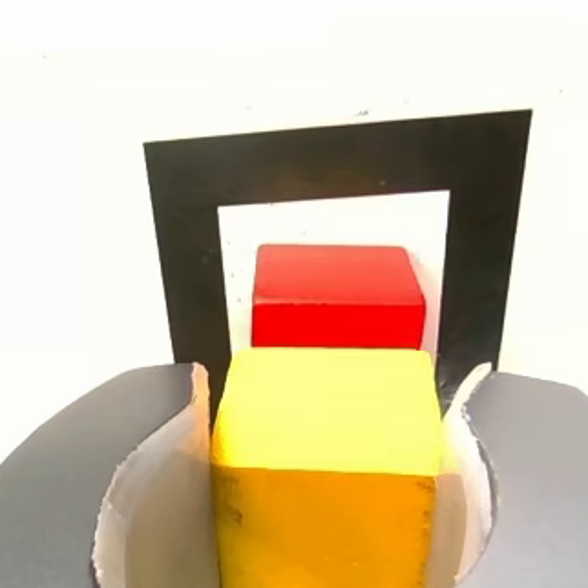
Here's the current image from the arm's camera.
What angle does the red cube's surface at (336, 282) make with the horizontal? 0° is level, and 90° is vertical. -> 88 degrees.
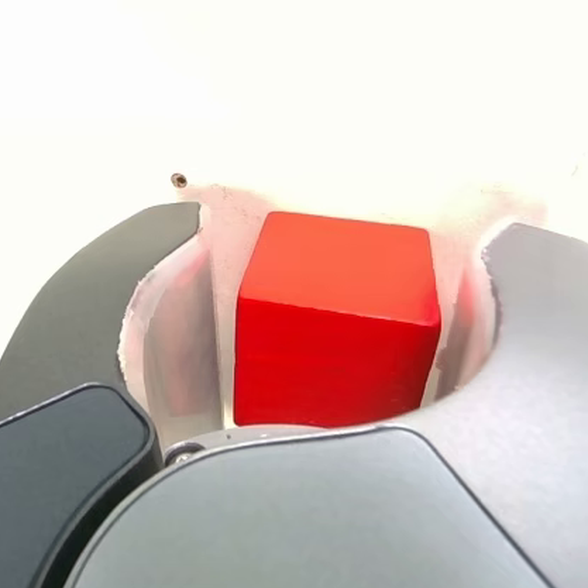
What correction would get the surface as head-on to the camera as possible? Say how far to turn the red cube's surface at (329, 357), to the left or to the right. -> Turn it 5 degrees right.
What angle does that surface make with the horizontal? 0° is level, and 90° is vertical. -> 2 degrees.
